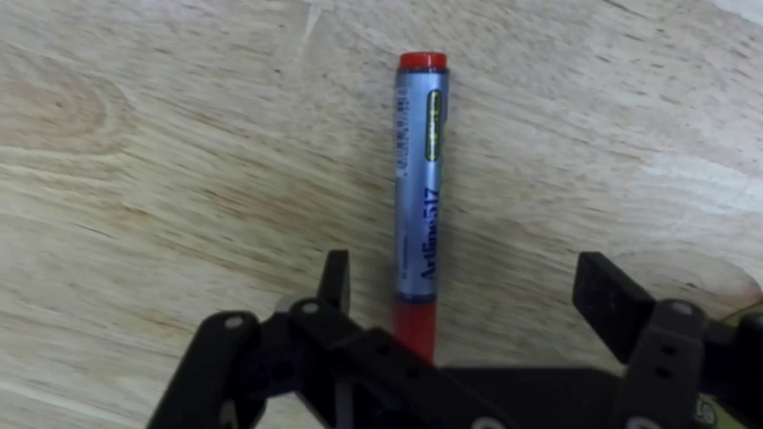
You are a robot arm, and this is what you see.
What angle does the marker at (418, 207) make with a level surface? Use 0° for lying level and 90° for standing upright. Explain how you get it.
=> Ends: upper (423, 52); lower (412, 360)
Axis, lower to upper (right, down, forward): [0.01, -0.96, -0.27]
Up: [0.02, 0.24, -0.97]
Result: 2°.
